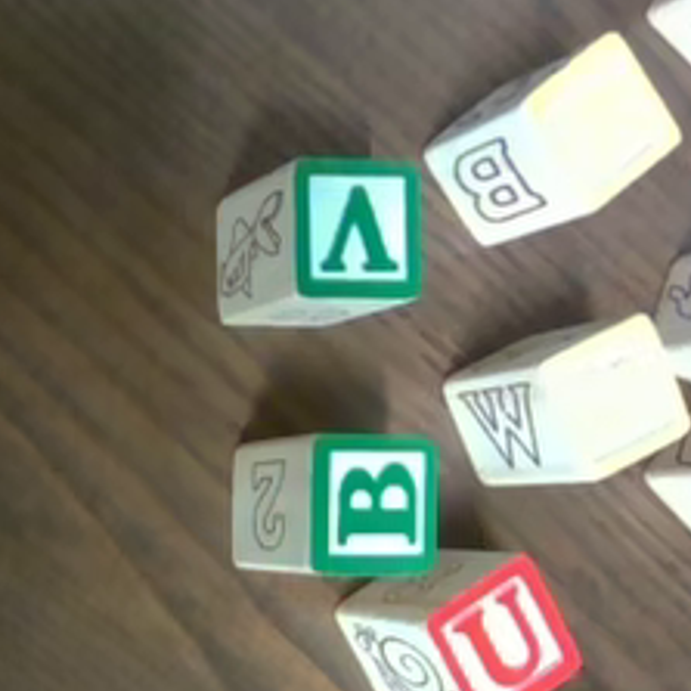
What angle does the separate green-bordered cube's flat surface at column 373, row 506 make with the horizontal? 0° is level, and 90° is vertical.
1 deg

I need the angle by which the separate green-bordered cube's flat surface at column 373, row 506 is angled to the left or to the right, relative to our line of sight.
37 deg to the right

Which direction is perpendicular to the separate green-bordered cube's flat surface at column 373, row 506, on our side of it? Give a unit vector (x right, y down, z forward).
[0.58, -0.15, -0.80]

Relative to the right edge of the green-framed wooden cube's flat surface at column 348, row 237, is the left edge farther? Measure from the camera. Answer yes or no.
no

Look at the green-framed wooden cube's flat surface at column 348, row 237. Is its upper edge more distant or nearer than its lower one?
more distant

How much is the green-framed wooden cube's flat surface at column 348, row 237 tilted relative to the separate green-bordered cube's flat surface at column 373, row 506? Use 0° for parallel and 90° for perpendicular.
0 deg

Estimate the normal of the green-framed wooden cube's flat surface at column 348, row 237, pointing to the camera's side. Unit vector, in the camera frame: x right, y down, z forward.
[0.57, -0.15, -0.81]

